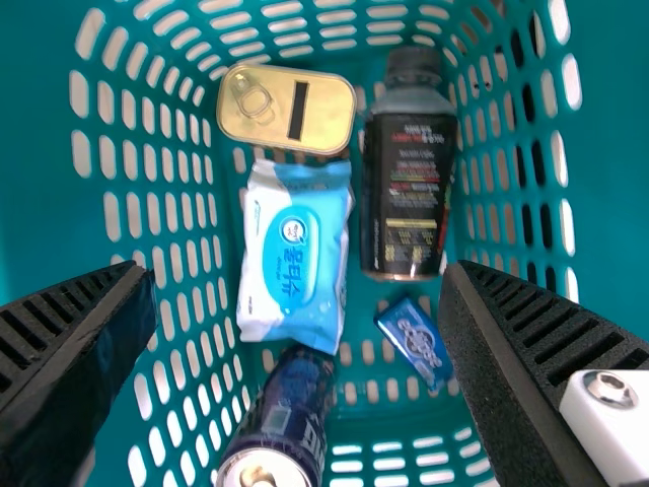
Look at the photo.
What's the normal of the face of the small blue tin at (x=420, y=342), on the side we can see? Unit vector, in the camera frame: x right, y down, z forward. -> x=-0.08, y=0.07, z=-0.99
